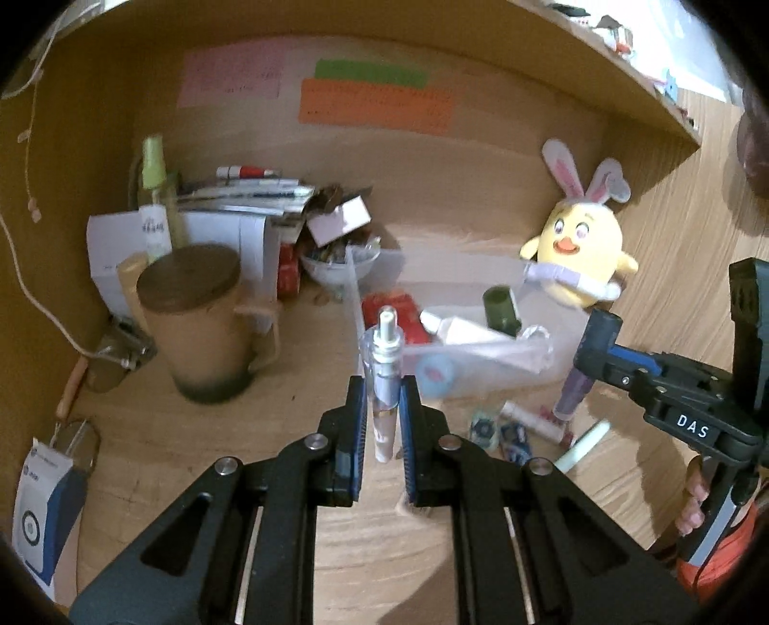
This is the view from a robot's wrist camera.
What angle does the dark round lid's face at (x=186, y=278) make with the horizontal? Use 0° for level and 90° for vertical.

2 degrees

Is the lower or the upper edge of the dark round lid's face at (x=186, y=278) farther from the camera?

The upper edge

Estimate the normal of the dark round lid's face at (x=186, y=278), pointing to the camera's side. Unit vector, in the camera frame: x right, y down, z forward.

[0.12, -0.78, -0.62]

